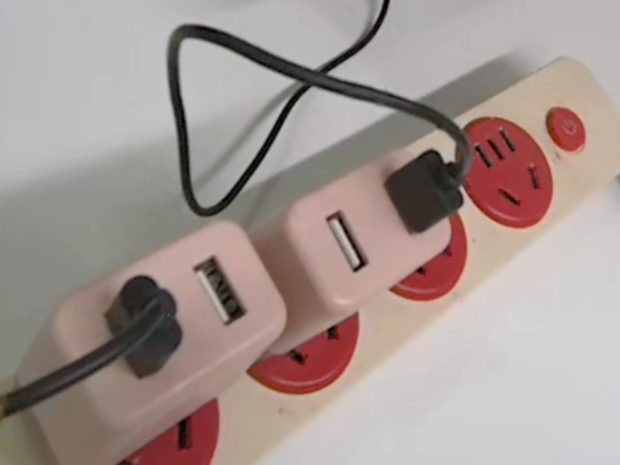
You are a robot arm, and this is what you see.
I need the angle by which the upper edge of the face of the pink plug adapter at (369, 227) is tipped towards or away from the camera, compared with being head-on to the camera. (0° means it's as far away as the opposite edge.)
20° away from the camera

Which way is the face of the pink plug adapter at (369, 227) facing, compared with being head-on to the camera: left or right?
Right

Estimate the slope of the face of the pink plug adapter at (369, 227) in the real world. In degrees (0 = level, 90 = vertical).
6°

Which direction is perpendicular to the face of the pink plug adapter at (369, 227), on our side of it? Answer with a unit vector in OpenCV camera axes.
x=0.41, y=-0.29, z=-0.86

